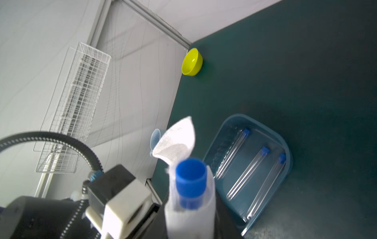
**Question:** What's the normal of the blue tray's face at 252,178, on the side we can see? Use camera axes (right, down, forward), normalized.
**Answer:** [-0.76, -0.26, -0.59]

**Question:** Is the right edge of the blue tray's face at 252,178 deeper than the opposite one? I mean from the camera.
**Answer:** nope

